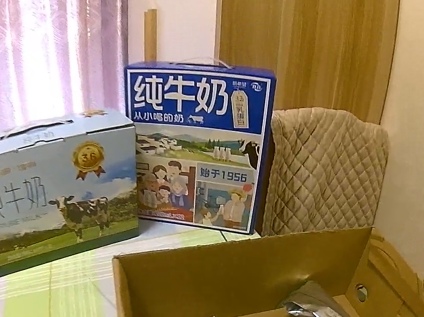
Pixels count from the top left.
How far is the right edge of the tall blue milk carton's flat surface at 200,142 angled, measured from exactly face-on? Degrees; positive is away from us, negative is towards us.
-10
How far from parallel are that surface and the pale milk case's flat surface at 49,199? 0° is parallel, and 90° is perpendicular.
40°
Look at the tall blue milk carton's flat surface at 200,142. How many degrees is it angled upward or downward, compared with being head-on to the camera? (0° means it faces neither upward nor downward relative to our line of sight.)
down by 18°
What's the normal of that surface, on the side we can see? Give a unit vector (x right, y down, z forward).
[-0.14, 0.35, -0.93]
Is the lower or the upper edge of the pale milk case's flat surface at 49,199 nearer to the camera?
upper
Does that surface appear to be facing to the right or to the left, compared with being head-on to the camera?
right
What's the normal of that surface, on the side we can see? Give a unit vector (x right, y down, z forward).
[0.52, 0.36, -0.77]
